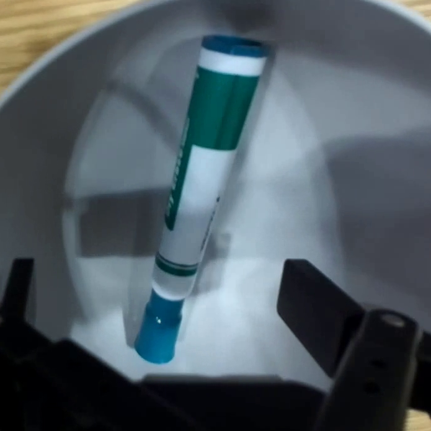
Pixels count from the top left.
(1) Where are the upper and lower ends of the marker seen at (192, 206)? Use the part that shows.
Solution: (238, 37) and (149, 362)
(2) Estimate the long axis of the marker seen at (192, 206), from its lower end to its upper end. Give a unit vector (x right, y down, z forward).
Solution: (0.25, -0.85, -0.47)
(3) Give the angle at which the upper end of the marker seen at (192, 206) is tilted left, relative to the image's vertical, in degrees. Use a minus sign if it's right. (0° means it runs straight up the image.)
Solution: -15
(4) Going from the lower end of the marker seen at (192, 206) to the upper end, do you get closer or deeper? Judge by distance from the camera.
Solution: closer
